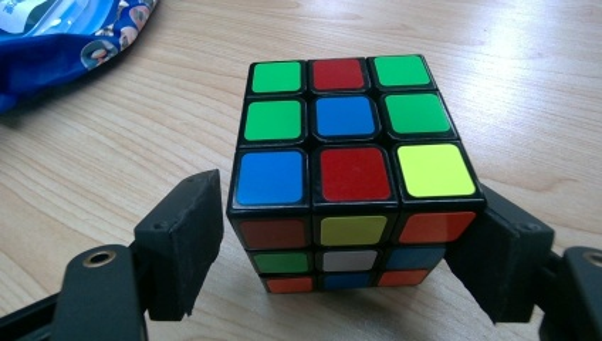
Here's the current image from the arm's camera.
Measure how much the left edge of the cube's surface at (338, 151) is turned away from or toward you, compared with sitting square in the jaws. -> 2° away
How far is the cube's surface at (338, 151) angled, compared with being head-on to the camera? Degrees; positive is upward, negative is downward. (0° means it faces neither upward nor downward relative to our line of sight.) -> 39
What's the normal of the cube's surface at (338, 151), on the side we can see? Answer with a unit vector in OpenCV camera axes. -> [-0.02, -0.58, -0.81]
